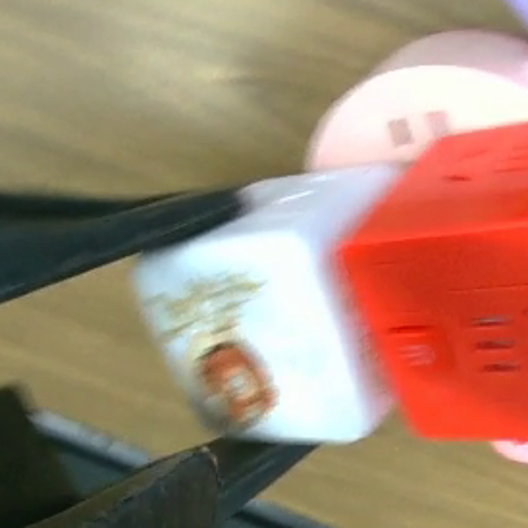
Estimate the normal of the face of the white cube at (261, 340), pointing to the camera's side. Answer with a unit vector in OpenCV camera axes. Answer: [-0.54, 0.35, -0.77]
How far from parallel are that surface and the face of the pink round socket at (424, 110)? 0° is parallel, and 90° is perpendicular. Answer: 2°
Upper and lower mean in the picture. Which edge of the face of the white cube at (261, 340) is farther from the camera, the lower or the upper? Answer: Lower
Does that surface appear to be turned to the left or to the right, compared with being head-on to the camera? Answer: Left
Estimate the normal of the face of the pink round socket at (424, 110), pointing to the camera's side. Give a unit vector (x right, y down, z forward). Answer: [-0.51, 0.36, -0.78]
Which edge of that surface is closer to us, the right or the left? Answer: Right
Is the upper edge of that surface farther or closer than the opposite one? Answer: Closer
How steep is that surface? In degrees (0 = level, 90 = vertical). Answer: 8°
